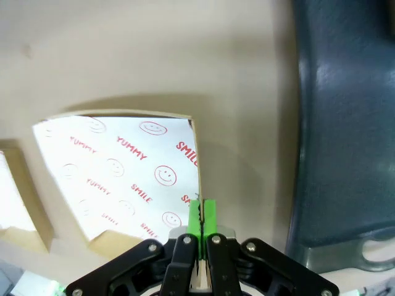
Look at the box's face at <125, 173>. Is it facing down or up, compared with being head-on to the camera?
down
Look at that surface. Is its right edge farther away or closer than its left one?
closer
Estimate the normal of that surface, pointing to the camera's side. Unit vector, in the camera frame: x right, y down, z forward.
x=-0.21, y=0.48, z=-0.85
